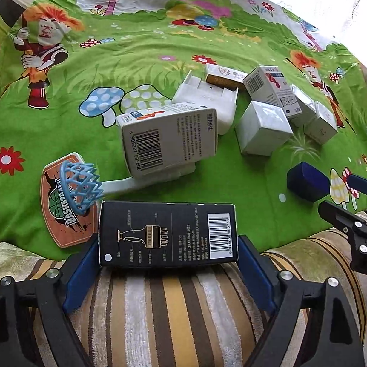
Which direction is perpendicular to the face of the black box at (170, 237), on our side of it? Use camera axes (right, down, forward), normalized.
x=0.23, y=-0.36, z=-0.91

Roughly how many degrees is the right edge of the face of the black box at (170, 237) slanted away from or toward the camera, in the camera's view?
9 degrees away

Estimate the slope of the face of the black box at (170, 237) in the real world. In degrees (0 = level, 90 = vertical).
3 degrees

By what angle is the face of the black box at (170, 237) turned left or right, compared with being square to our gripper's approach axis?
10 degrees right

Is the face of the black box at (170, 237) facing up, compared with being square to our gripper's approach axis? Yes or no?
Yes

